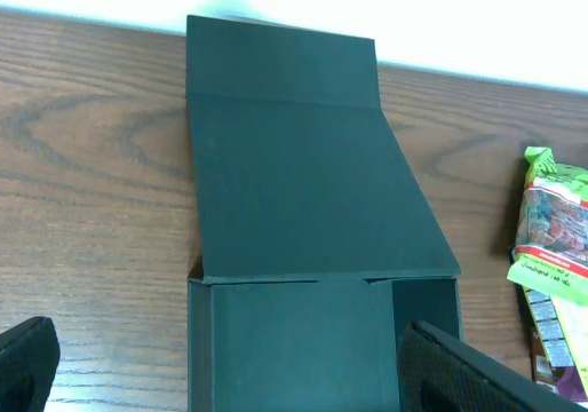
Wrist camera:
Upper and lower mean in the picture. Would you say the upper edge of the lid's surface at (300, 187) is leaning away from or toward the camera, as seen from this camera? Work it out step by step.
Normal (right, down, forward): (0.33, -0.58, -0.75)
Result: away from the camera

